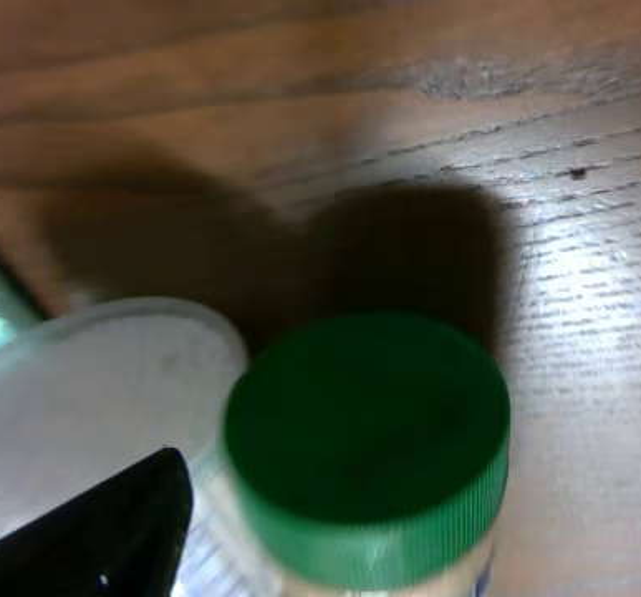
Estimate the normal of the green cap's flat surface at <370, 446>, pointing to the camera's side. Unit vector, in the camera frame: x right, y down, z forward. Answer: (-0.15, -0.77, -0.62)
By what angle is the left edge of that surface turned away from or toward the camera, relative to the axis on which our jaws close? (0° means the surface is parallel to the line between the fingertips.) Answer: 1° away
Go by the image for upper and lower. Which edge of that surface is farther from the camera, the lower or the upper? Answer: Upper
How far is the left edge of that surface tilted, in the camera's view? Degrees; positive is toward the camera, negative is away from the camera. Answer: -7
